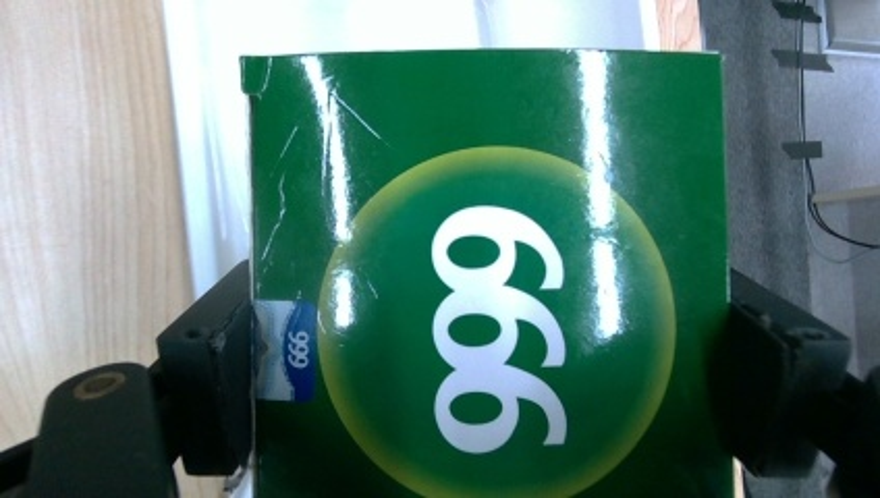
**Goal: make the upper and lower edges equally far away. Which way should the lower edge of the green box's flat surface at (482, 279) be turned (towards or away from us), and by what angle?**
Turn it 6 degrees towards us.

